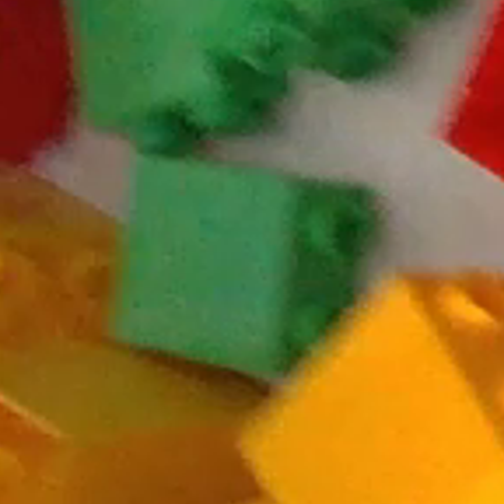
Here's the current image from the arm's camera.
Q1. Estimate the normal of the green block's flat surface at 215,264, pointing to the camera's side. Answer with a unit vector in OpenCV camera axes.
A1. [-0.77, -0.03, -0.64]

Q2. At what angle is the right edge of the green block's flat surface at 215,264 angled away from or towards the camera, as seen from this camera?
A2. Towards by 51°

